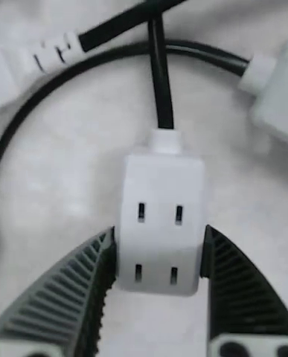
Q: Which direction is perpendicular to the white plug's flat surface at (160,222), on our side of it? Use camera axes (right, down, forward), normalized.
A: [-0.12, 0.21, -0.97]
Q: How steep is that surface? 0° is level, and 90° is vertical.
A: 15 degrees
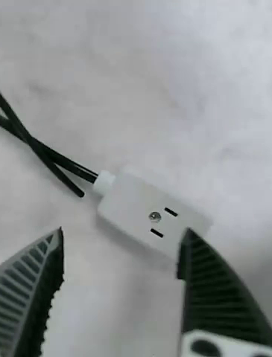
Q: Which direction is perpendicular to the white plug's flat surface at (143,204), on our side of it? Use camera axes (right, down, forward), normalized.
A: [0.18, 0.25, -0.95]
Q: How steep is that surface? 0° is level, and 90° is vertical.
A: 6 degrees
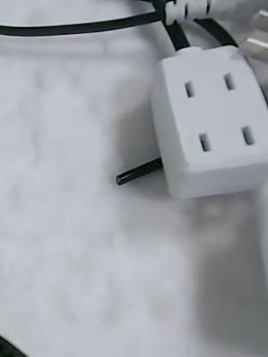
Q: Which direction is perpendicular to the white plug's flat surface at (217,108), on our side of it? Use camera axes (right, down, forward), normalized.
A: [0.08, -0.46, -0.88]
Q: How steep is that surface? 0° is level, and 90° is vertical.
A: 7 degrees
